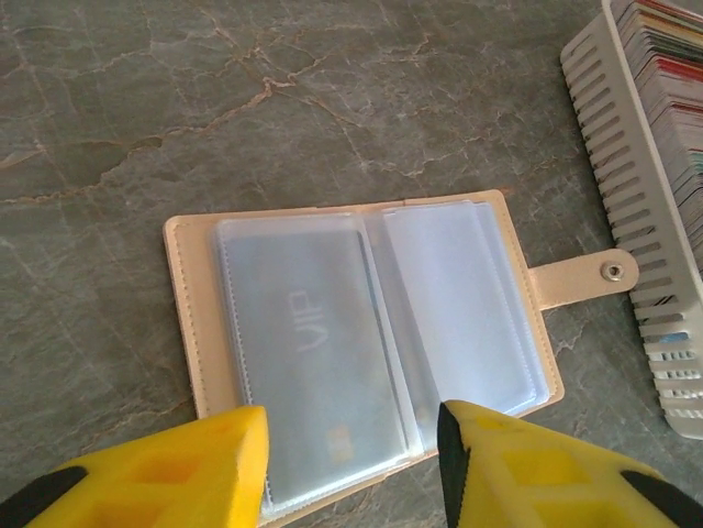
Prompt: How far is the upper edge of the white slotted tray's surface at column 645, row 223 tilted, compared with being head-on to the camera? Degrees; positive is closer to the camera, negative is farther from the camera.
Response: 1

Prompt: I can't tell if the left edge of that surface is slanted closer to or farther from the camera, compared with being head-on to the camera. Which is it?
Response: Farther

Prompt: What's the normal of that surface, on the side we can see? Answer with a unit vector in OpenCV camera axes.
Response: (-0.96, 0.06, -0.28)

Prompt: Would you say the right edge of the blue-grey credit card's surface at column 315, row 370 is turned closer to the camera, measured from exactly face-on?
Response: No

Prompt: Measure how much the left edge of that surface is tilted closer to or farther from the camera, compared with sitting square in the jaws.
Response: Closer by 28°

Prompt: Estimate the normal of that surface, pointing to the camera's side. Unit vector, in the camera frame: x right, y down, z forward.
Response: (0.46, -0.22, -0.86)

